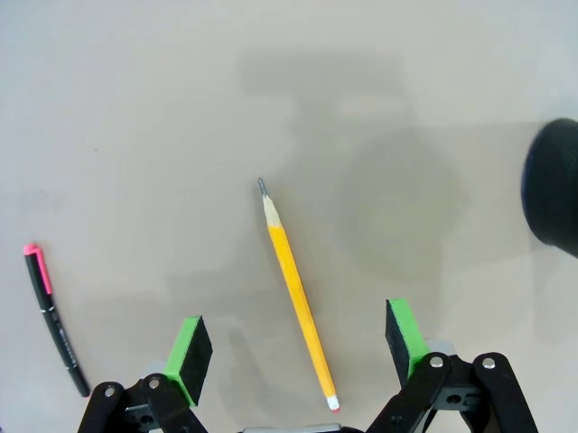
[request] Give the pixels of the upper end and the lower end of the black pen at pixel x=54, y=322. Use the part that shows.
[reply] x=31, y=243 and x=86, y=396
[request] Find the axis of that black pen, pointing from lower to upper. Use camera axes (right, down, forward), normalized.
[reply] (-0.05, -0.97, -0.24)
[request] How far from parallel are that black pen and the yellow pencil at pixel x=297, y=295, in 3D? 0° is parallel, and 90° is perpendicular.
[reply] 14°.
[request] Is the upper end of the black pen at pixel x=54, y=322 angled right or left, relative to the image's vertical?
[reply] Left.
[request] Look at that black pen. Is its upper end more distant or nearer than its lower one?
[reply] Nearer.
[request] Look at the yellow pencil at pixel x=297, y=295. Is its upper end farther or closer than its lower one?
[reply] Closer.
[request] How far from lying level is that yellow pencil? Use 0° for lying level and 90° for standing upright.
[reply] 1°.
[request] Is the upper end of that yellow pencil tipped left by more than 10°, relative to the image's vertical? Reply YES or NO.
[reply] YES
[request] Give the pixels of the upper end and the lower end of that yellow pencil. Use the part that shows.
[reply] x=260, y=178 and x=336, y=412
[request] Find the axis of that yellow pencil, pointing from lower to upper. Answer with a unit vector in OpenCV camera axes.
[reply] (-0.28, -0.93, -0.23)
